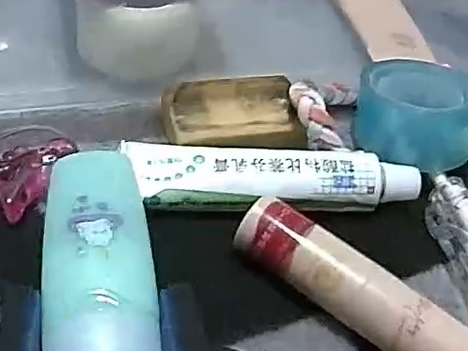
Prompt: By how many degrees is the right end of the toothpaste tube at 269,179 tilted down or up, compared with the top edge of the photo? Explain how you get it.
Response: Ends: right 420,180; left 117,177
Result: down by 1 degree

